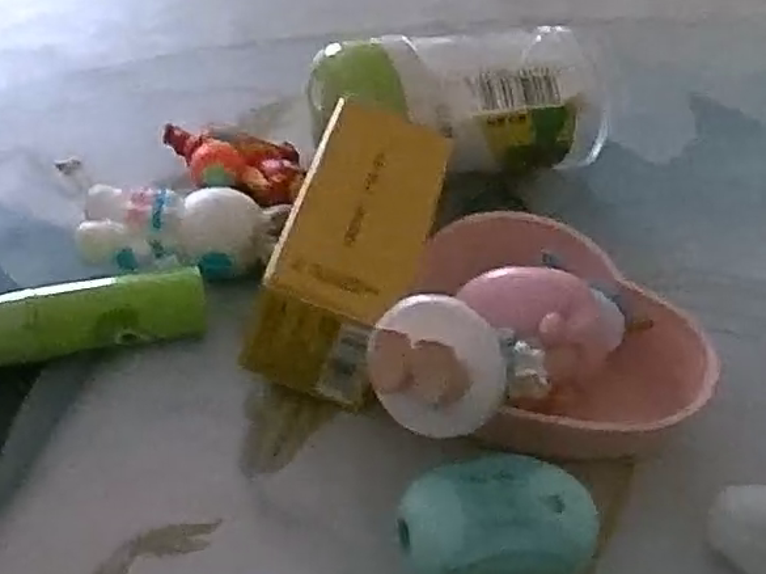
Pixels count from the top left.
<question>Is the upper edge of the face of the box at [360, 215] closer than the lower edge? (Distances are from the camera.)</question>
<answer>Nope.</answer>
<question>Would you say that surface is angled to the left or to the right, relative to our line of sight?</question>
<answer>Right.</answer>
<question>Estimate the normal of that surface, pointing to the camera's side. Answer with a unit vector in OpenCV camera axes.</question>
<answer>[0.35, -0.60, -0.72]</answer>
